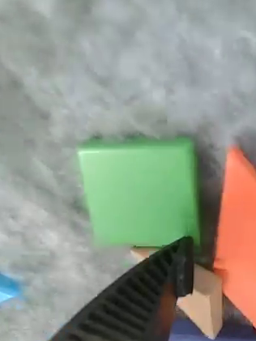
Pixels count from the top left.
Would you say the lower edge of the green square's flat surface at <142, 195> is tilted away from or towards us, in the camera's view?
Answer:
away
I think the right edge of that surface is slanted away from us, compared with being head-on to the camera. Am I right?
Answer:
nope
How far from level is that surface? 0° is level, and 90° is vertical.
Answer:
1 degree
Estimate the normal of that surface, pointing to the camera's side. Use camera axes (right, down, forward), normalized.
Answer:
(-0.27, 0.43, -0.86)
